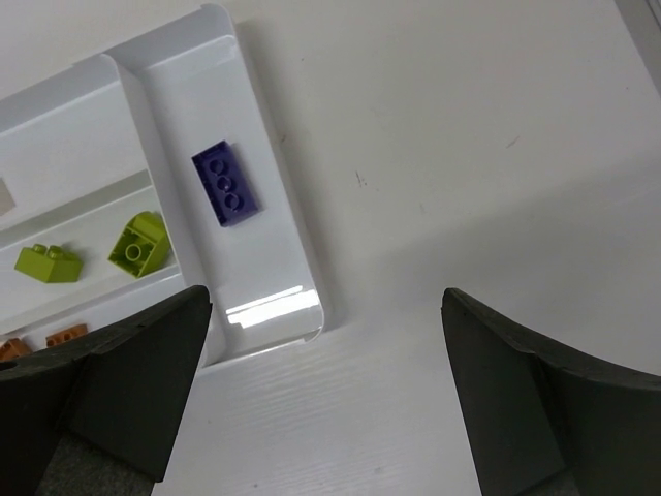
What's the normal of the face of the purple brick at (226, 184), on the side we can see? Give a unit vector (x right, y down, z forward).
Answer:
x=-0.12, y=-0.03, z=-0.99
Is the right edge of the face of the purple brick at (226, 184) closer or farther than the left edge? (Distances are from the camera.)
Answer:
closer
